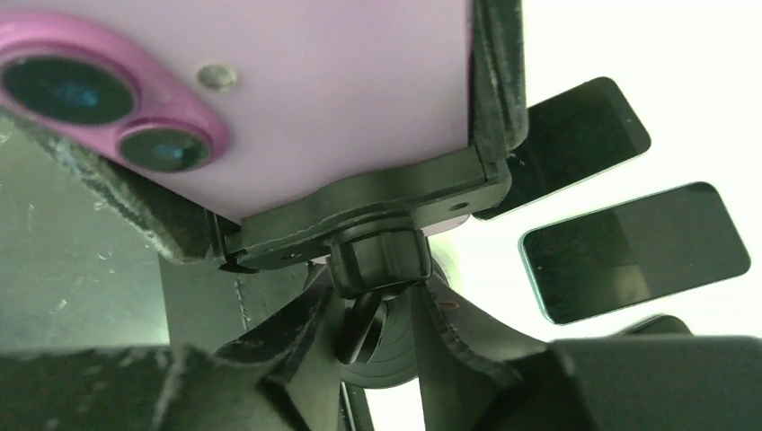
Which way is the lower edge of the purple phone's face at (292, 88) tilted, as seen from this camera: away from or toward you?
Away

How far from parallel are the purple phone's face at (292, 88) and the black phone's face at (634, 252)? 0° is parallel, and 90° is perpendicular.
78°

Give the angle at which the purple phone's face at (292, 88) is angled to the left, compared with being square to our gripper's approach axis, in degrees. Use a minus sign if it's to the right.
-13

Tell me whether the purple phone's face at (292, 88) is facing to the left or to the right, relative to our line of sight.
Right

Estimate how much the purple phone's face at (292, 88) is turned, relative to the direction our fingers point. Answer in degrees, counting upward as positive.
-14

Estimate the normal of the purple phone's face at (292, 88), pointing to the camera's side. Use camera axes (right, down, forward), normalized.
(0.22, 0.88, -0.42)

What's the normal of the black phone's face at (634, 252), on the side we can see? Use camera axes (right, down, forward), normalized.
(-0.12, -0.20, -0.97)

